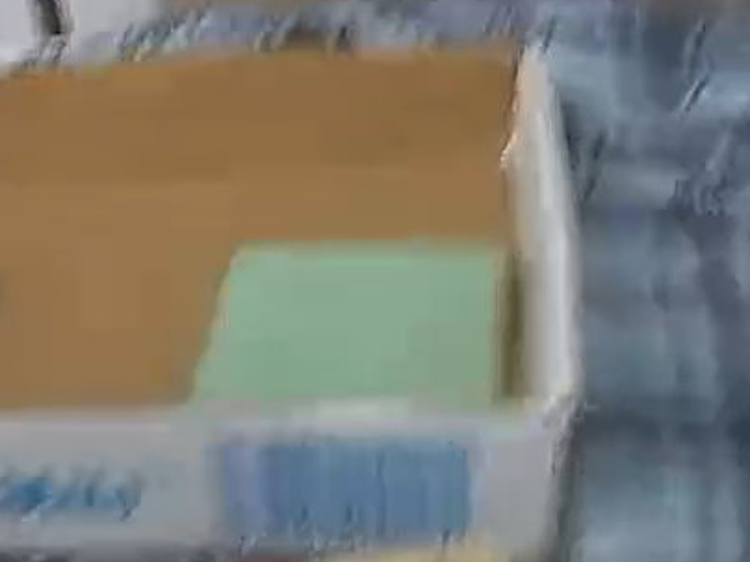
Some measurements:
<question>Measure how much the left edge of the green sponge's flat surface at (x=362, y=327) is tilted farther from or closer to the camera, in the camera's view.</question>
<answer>3° farther</answer>
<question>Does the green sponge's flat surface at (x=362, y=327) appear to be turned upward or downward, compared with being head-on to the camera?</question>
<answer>up</answer>
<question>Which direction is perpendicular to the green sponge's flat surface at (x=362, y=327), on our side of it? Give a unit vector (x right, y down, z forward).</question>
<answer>x=-0.03, y=-0.81, z=-0.59</answer>
